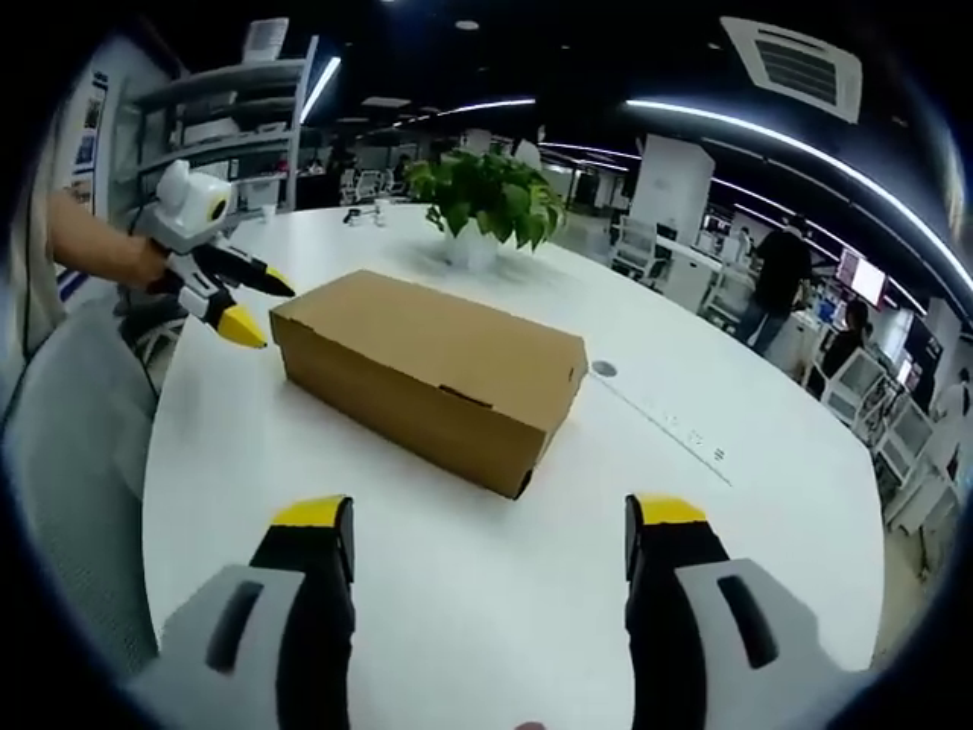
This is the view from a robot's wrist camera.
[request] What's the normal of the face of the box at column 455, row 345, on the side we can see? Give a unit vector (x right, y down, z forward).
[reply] x=0.15, y=-0.82, z=-0.56
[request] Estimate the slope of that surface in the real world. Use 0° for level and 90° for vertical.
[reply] 0°.
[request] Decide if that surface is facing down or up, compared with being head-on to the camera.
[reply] Up.
